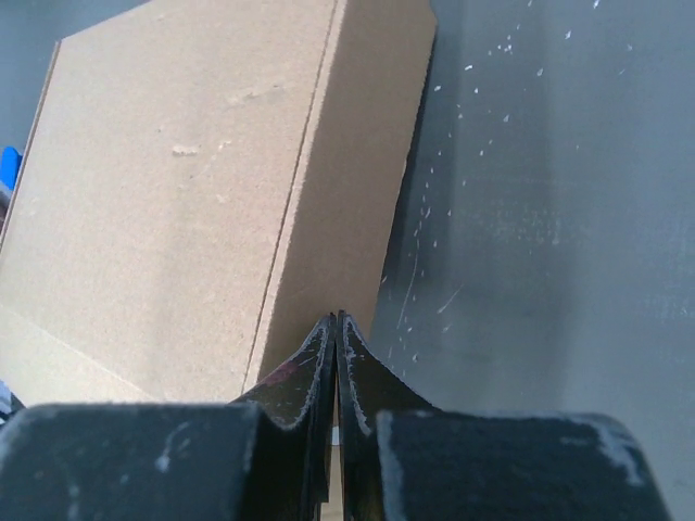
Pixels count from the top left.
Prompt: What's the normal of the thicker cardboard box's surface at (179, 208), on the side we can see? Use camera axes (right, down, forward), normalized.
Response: [-0.57, -0.17, -0.80]

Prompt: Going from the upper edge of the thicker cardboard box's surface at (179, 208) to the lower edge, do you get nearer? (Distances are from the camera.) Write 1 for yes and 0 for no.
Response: 1

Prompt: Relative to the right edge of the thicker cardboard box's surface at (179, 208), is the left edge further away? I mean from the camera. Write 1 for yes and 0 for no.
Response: 1

